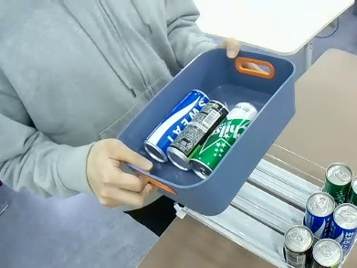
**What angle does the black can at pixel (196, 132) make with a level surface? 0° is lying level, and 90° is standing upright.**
4°.

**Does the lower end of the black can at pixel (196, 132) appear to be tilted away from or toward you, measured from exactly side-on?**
Toward.

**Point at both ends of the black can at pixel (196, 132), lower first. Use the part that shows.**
(170, 162) and (222, 103)

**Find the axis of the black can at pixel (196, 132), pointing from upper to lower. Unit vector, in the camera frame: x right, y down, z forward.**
(-0.63, 0.71, -0.32)

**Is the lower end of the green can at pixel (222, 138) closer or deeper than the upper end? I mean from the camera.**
Closer.

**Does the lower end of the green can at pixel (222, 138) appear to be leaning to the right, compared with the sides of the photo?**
No.

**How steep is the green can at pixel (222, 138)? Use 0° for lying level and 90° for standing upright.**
5°.

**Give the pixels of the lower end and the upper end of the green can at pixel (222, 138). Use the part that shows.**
(194, 172) and (251, 104)

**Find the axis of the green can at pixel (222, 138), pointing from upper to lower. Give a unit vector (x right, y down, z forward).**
(-0.63, 0.72, -0.30)

